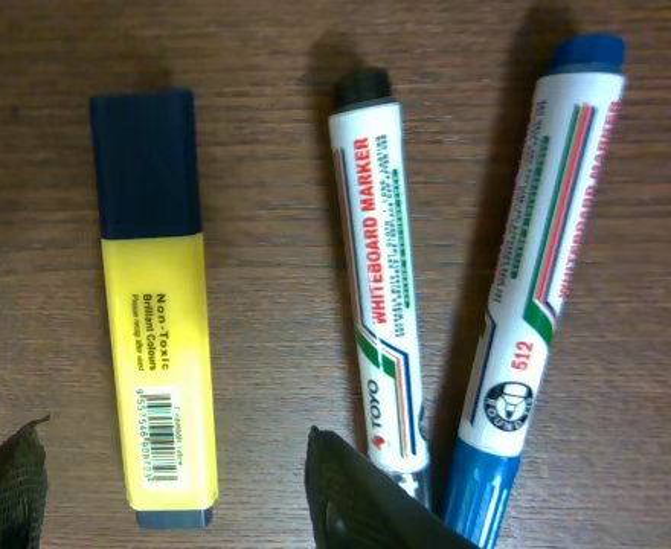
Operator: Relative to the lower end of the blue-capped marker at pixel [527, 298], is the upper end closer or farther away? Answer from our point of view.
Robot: closer
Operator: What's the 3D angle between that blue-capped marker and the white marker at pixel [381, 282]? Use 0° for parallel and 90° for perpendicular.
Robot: 16°
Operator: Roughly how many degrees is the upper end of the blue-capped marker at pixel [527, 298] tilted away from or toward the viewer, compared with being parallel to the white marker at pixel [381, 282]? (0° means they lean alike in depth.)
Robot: 9° away from the viewer
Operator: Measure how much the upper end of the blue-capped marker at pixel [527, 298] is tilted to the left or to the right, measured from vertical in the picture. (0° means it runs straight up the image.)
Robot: 15° to the right
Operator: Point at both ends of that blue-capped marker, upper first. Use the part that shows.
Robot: [600, 34] and [461, 538]
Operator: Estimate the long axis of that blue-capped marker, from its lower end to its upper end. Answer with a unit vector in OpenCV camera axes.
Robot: x=0.17, y=-0.97, z=-0.17
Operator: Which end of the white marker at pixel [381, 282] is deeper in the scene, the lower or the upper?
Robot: the lower end
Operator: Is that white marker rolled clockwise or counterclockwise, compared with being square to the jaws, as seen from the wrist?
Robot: counterclockwise
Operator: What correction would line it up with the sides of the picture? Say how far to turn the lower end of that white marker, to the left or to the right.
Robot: turn it 5° to the left
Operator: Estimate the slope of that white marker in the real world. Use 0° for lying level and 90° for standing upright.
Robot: 1°
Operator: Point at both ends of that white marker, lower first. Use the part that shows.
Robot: [400, 503] and [360, 70]
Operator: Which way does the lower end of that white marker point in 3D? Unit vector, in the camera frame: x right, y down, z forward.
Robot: x=0.10, y=0.97, z=0.24
